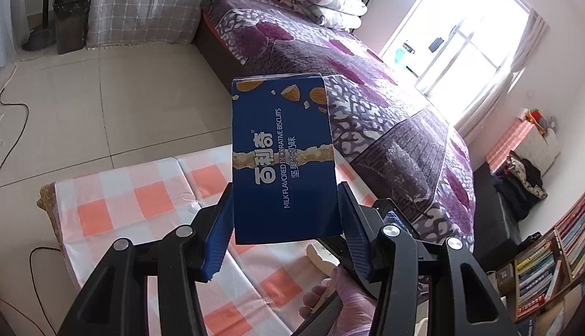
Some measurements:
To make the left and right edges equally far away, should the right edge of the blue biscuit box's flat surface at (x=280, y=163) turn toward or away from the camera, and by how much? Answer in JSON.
{"turn": "toward", "degrees": 1}
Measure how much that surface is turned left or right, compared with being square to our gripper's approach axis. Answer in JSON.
{"direction": "right", "degrees": 2}
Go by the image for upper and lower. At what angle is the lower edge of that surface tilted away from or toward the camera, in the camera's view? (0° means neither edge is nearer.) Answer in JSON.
{"direction": "toward", "degrees": 8}
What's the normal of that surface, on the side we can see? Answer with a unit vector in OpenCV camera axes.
(0.07, -0.12, -0.99)
